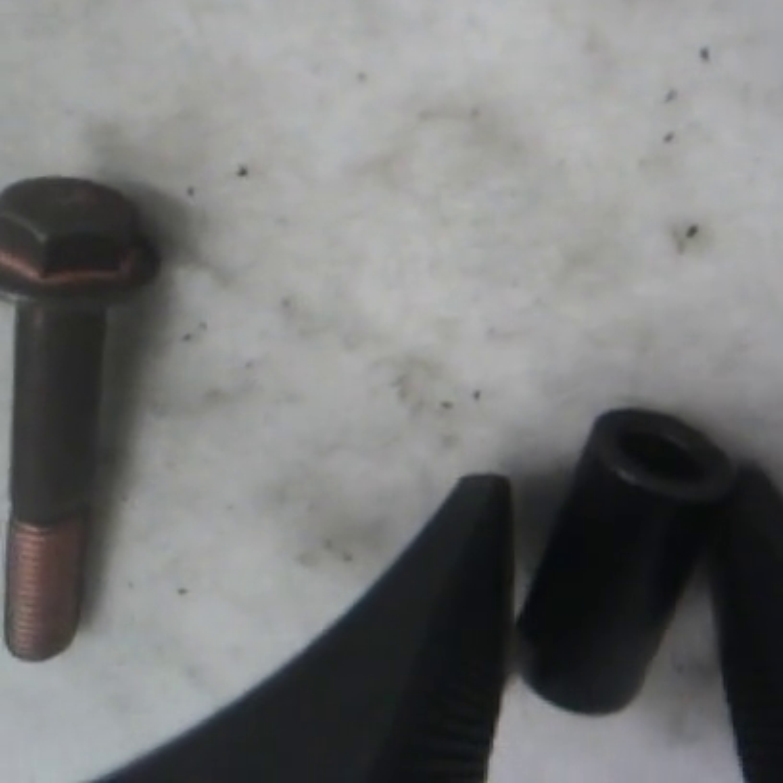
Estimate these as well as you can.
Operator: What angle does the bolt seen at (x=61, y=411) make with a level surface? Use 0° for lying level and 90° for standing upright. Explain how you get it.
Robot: Ends: upper (x=78, y=179); lower (x=44, y=659)
Axis, lower to upper (right, down, forward): x=0.19, y=-0.78, z=-0.60
Up: x=-0.36, y=0.41, z=-0.83
Result: 6°.
